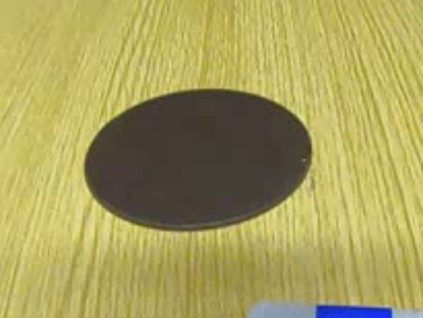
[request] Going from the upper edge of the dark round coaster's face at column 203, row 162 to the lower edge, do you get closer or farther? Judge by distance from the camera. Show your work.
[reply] Normal (right, down, forward): [-0.09, -0.74, -0.66]
Result: Closer
